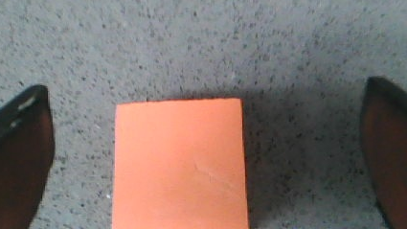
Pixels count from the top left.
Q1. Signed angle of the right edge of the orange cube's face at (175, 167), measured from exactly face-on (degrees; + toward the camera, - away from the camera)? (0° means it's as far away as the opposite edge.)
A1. 4

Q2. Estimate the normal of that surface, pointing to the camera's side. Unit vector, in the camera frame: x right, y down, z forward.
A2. [-0.01, -0.22, -0.97]

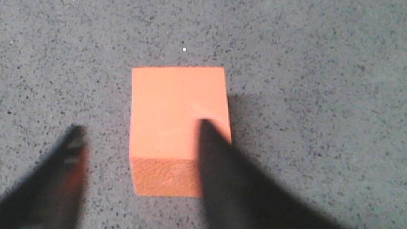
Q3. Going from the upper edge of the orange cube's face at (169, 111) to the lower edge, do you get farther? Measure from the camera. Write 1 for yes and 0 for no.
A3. 0

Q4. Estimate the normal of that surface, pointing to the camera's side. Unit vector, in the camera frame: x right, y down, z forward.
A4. [0.08, -0.50, -0.86]

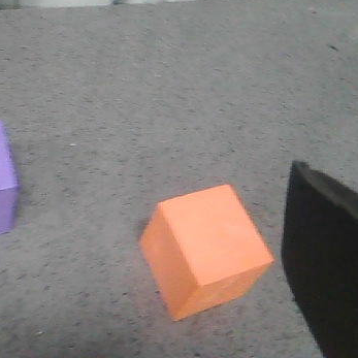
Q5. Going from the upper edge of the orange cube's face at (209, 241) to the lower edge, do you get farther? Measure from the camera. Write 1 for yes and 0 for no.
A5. 0

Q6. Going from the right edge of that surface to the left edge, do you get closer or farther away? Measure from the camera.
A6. closer

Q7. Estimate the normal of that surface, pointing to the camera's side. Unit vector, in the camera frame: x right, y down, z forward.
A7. [0.26, -0.57, -0.78]

